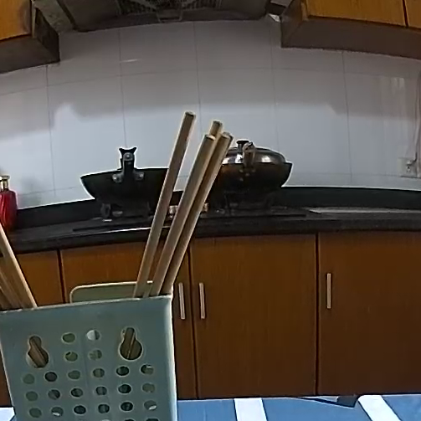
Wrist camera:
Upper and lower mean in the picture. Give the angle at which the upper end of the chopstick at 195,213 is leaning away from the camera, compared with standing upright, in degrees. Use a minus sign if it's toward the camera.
-20
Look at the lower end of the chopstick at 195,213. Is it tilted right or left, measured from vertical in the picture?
Left
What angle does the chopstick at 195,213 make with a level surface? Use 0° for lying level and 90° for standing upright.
60 degrees
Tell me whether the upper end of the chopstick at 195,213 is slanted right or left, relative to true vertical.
Right
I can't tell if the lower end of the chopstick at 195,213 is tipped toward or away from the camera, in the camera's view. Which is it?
Away
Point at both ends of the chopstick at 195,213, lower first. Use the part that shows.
163,294 and 227,133
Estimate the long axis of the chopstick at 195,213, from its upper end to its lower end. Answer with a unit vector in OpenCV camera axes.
[-0.35, 0.88, 0.33]
